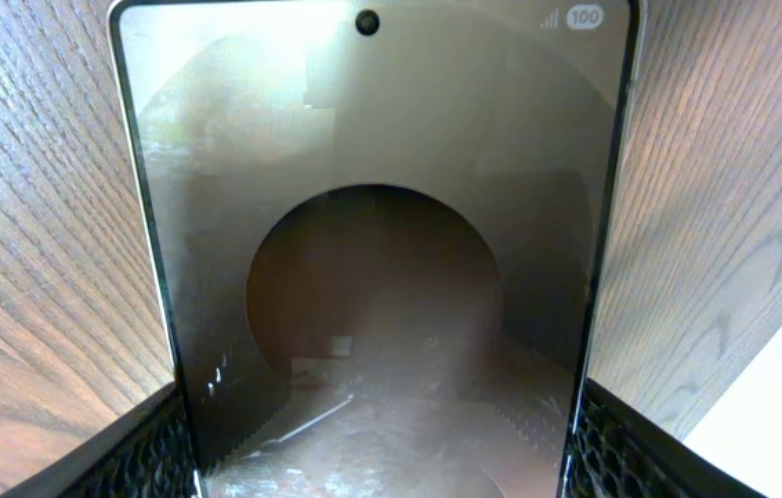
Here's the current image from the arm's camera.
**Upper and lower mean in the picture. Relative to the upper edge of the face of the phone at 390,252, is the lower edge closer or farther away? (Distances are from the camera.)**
Farther away

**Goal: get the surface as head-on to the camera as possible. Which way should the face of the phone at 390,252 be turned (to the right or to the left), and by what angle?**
Turn it right by 2 degrees

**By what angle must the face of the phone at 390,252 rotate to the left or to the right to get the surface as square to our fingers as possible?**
Turn it right by 4 degrees

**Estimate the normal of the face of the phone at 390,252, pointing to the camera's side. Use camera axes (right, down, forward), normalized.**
(-0.03, 0.33, -0.94)

